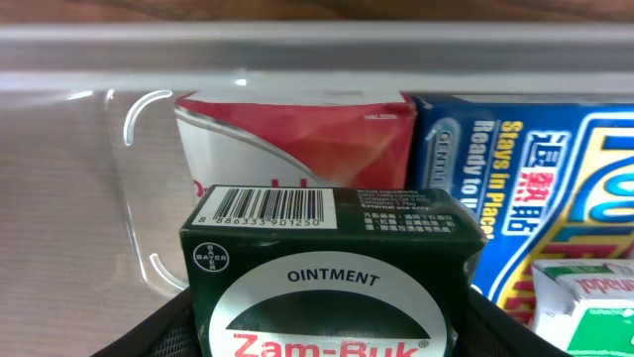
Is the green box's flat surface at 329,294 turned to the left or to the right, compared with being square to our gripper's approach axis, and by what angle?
to the left by 1 degree
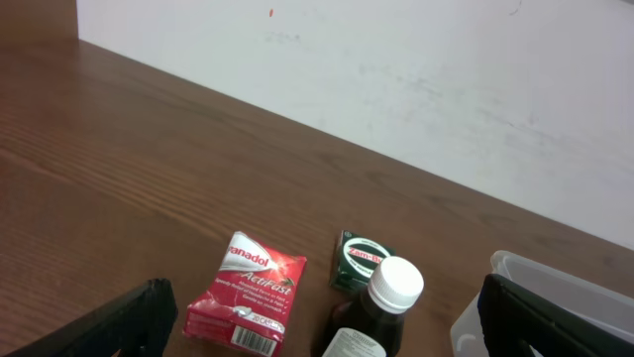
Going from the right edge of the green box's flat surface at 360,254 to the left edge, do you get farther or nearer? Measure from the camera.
nearer
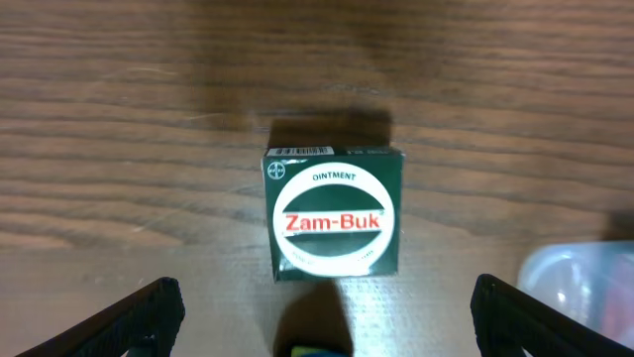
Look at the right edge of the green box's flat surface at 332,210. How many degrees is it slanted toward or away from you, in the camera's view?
away from me by 5 degrees
